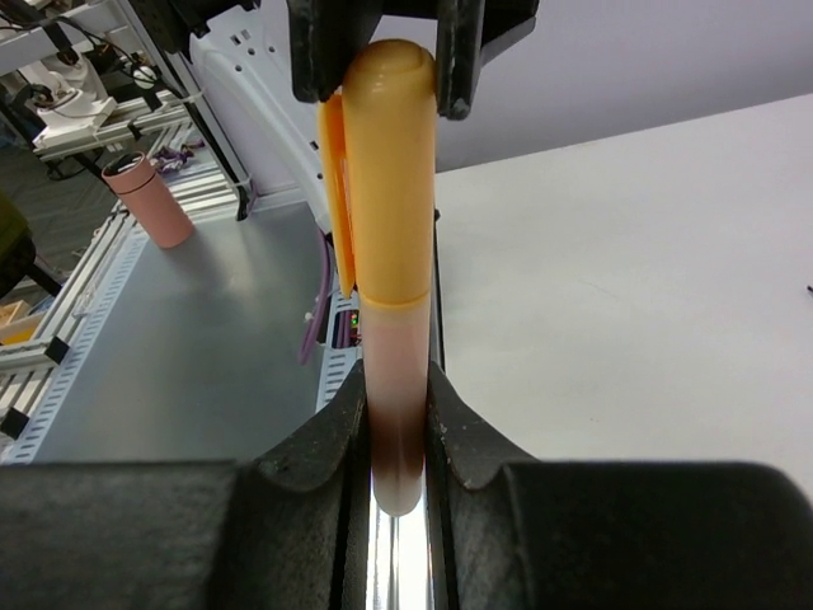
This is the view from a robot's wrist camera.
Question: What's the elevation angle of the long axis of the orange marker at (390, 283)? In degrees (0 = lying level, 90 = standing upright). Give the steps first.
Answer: Ends: upper (379, 41); lower (401, 515)
Axis, lower to upper (right, down, forward): x=-0.02, y=-0.82, z=-0.58
Up: x=-0.24, y=-0.65, z=-0.72
Result: 72 degrees

